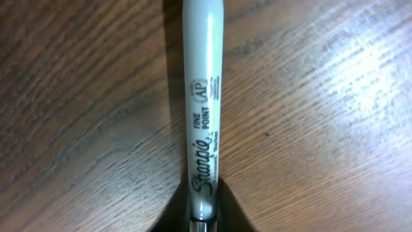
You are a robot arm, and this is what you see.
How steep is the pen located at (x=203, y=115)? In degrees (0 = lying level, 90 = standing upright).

5 deg

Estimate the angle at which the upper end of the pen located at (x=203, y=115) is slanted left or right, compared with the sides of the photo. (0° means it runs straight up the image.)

0 deg

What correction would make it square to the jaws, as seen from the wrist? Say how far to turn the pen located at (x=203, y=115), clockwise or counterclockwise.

0 deg

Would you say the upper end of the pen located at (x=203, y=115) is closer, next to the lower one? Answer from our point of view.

yes

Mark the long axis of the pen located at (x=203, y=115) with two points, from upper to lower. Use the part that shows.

(x=203, y=0) and (x=202, y=231)

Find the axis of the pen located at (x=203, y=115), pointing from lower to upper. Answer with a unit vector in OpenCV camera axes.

(0.01, -0.91, -0.41)

